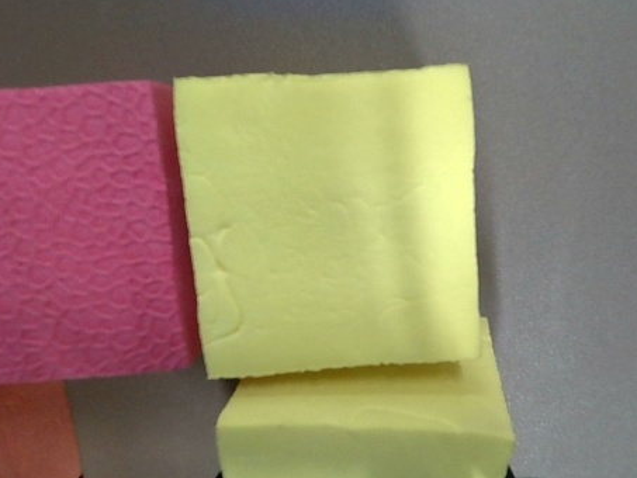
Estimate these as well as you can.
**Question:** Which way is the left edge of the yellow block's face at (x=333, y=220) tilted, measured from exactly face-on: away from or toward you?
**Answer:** Away

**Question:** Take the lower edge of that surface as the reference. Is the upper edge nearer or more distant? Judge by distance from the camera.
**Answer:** Nearer

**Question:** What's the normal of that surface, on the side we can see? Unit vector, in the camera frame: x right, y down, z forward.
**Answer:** (-0.20, 0.19, -0.96)

